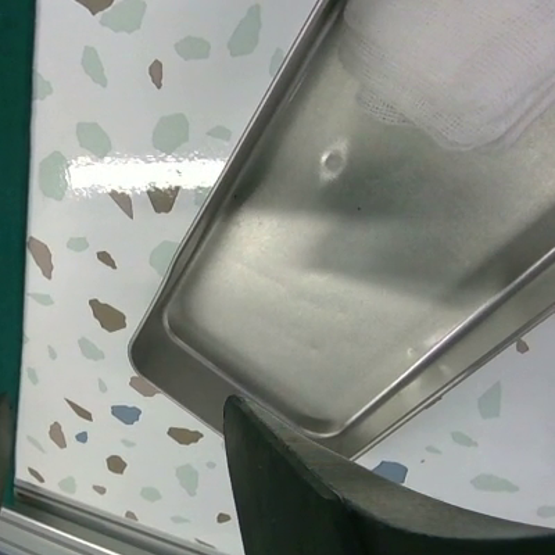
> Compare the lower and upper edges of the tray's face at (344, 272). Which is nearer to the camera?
The upper edge
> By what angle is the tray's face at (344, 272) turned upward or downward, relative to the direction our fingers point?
13 degrees upward
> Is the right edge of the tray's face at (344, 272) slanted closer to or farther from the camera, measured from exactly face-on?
Closer to the camera
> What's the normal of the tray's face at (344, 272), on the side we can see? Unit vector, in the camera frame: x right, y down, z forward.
[-0.29, 0.43, -0.86]
